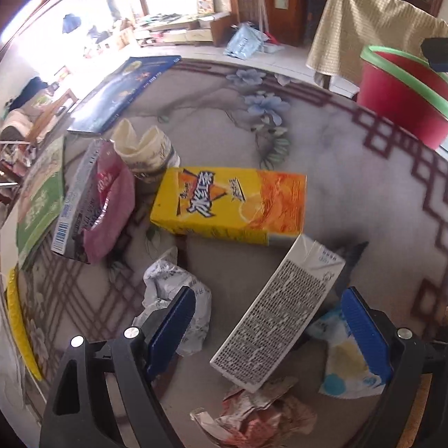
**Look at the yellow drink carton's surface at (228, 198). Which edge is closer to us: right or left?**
Right

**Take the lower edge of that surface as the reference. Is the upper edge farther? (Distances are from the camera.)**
Yes

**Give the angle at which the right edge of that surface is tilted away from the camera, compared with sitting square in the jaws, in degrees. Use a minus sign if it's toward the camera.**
-1

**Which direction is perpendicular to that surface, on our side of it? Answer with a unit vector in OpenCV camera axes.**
x=-0.20, y=-0.35, z=-0.91

